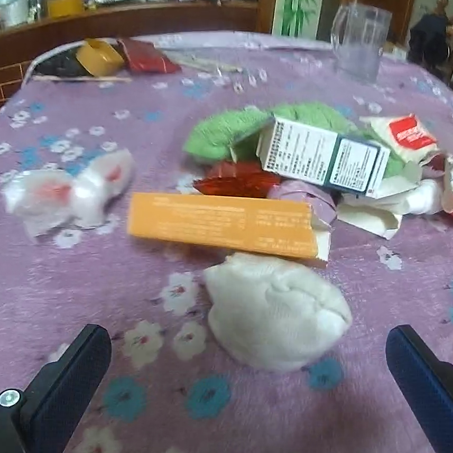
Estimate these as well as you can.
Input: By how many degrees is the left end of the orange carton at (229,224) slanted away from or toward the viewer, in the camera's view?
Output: away by 26 deg
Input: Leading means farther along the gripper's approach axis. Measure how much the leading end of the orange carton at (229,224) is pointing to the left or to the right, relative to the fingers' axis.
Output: left by 68 deg
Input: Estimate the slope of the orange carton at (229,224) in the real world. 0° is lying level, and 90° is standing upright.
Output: 15 deg
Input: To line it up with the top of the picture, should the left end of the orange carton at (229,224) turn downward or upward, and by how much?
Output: turn it down by 6 deg
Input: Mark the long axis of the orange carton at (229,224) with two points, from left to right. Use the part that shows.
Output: (127,213) and (331,234)
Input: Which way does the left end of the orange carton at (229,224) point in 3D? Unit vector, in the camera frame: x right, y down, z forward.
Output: [-0.91, -0.10, 0.41]
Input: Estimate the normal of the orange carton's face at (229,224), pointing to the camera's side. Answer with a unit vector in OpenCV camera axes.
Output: [-0.41, 0.03, -0.91]
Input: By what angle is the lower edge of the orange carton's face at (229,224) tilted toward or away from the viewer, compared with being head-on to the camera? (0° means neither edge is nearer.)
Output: away by 2 deg
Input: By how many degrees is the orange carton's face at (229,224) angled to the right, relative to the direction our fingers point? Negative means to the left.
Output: -22
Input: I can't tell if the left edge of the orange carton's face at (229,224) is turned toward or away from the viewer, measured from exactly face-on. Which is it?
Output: away
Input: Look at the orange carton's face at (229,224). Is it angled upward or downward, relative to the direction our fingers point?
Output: up
